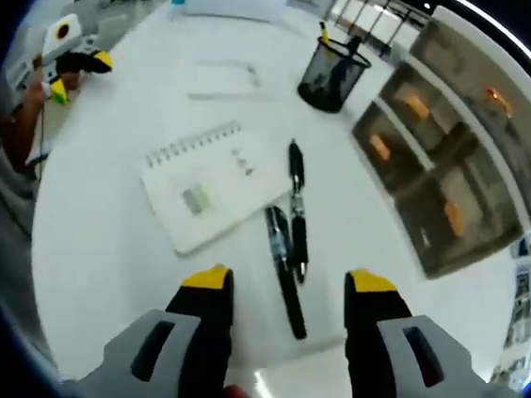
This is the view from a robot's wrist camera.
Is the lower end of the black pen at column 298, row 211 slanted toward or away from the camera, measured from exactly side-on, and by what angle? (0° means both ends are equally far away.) 30° toward the camera
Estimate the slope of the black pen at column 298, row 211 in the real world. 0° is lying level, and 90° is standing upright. 1°
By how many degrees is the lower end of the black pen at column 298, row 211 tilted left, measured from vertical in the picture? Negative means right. -2
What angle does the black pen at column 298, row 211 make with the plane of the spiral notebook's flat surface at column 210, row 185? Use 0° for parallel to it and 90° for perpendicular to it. 2°
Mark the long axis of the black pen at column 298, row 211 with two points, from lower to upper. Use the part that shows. column 301, row 282 and column 295, row 140
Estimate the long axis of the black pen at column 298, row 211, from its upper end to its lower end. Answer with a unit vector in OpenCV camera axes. [-0.05, 0.87, -0.50]
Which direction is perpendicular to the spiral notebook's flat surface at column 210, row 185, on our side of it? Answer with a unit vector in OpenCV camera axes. [0.26, -0.45, -0.86]
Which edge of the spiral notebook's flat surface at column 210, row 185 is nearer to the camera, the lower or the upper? the lower edge
